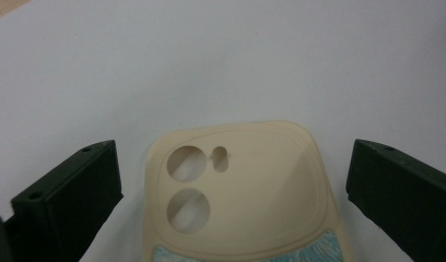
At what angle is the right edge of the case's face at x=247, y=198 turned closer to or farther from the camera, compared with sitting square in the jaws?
2 degrees closer to the camera
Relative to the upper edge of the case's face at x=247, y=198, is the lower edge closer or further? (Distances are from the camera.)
closer
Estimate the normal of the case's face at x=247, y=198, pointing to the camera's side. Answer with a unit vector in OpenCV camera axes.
[0.00, -0.50, -0.87]
